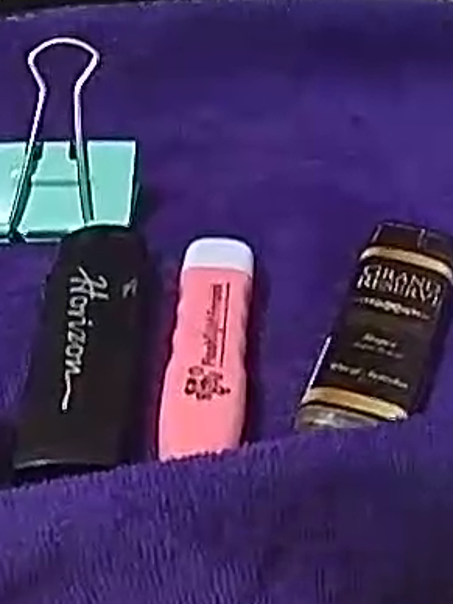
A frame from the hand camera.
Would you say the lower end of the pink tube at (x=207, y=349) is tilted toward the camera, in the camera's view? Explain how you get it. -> Ends: lower (x=195, y=462); upper (x=222, y=236)
Axis, upper to lower (right, down, forward): (-0.06, 0.60, -0.80)
Result: Yep.
